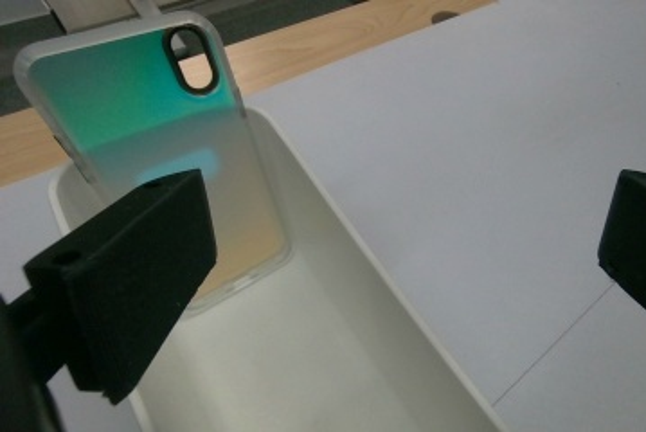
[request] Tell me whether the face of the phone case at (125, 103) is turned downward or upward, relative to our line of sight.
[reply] Downward.
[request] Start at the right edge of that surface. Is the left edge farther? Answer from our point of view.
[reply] No.
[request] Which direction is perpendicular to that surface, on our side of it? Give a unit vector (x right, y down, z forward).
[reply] (0.56, 0.57, -0.61)
